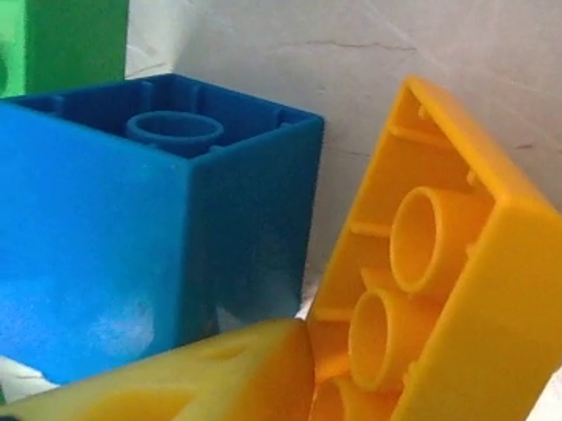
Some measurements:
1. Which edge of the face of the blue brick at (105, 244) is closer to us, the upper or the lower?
upper
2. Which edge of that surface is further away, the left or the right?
left
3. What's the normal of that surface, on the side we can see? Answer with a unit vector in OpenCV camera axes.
(-0.52, 0.26, -0.81)
